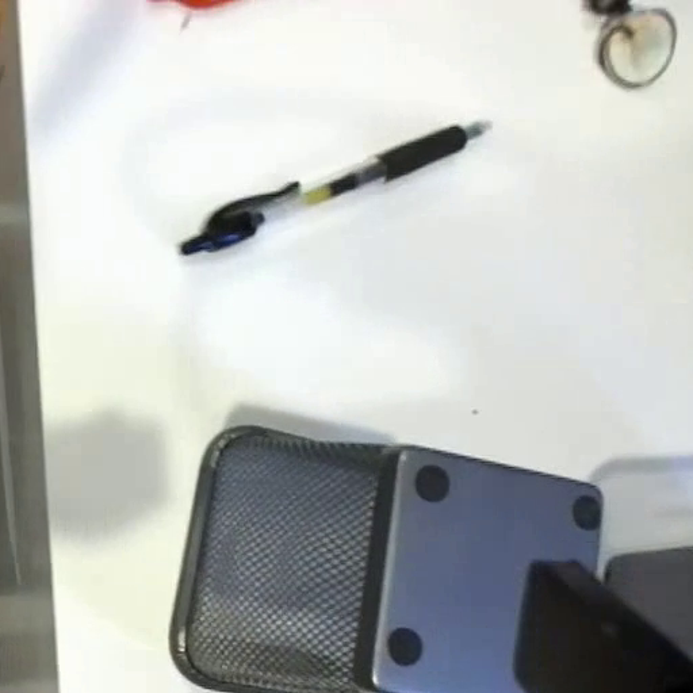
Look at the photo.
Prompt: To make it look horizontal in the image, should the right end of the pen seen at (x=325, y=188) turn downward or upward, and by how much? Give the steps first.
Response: Ends: right (x=490, y=127); left (x=177, y=243)
Result: turn it downward by 20 degrees

